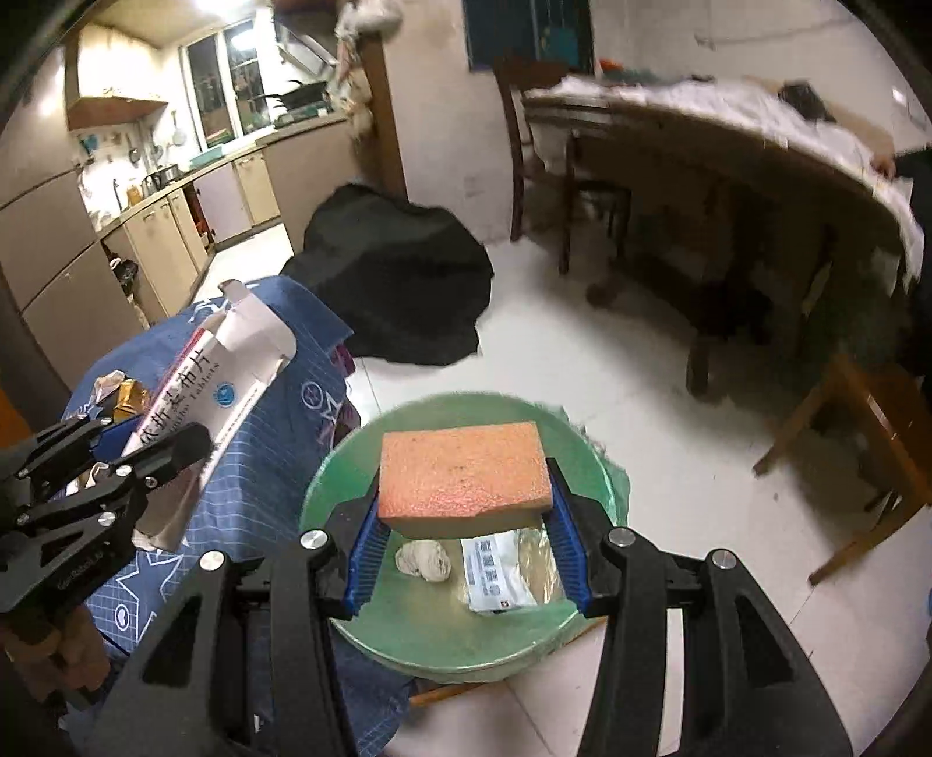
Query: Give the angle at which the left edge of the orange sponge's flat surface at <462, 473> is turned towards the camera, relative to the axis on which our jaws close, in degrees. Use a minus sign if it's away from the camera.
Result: -6
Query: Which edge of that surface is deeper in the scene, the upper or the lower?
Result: Upper
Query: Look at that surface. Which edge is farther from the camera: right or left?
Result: Left
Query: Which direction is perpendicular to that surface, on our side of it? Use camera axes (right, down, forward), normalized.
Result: [-0.12, -0.67, -0.74]
